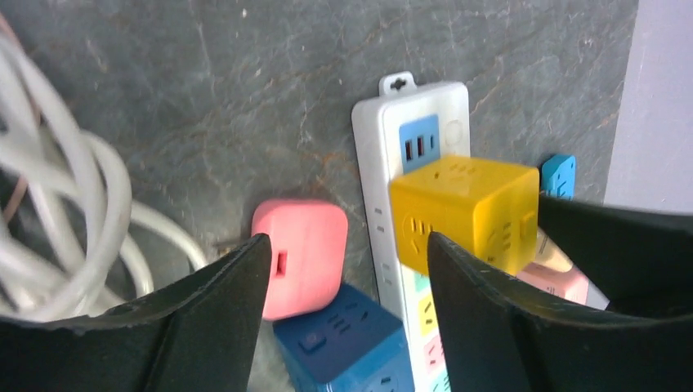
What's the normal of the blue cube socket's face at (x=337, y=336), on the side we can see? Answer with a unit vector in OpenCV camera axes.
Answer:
x=-0.17, y=-0.90, z=-0.40
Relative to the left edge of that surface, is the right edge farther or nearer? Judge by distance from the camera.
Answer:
Nearer
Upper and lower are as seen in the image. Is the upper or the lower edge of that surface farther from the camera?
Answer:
Upper
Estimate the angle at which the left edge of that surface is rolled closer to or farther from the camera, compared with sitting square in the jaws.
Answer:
Farther by 9°
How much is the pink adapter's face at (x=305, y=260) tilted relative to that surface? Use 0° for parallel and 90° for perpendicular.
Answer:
88°
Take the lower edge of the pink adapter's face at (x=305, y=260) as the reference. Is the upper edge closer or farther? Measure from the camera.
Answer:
Closer
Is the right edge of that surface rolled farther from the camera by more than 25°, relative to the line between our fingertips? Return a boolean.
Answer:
True
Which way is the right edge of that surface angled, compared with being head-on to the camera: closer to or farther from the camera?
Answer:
Farther
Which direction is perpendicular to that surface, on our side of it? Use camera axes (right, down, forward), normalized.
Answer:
x=0.57, y=0.21, z=-0.80
